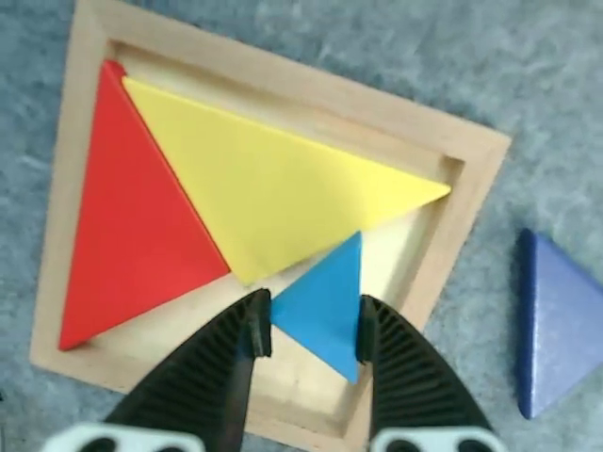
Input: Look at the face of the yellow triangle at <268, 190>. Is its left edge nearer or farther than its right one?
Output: farther
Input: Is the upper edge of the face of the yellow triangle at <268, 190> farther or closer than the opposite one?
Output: closer
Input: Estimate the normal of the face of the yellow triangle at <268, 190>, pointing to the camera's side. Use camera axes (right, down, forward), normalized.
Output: (-0.09, 0.28, -0.96)
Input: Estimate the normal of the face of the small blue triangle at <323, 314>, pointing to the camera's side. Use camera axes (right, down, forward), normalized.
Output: (-0.20, 0.00, -0.98)
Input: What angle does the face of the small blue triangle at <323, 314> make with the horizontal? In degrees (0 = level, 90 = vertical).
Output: 18 degrees
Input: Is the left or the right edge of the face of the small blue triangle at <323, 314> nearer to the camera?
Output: right
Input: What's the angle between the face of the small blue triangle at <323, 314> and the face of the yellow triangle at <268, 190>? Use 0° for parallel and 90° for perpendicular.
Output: 17 degrees
